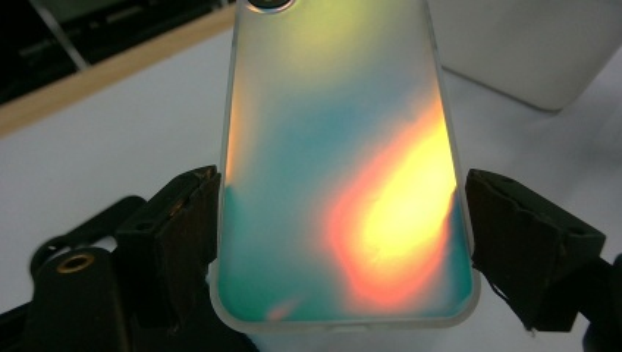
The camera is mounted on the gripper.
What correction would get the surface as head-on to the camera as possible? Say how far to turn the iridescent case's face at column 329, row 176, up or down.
Turn it down by 19°.
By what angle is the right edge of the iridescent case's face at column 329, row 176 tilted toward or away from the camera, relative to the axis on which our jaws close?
Toward by 3°.
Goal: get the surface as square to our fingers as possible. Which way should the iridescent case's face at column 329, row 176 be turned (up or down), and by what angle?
Turn it down by 37°.
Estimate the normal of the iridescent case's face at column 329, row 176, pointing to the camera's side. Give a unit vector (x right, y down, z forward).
(-0.05, -0.33, -0.94)
